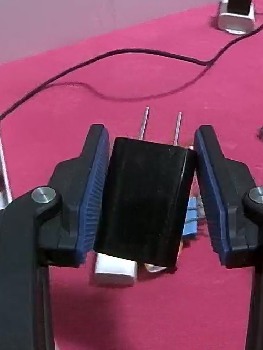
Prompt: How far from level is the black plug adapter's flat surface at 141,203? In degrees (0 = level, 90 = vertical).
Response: 30°

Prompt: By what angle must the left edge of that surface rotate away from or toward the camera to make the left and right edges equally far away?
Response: turn it toward the camera by 5°

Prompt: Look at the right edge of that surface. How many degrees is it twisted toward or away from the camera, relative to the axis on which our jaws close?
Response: toward the camera by 5°

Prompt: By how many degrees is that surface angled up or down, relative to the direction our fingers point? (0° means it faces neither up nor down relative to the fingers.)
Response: up by 42°

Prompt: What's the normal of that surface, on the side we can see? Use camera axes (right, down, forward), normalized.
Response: x=-0.12, y=-0.11, z=-0.99

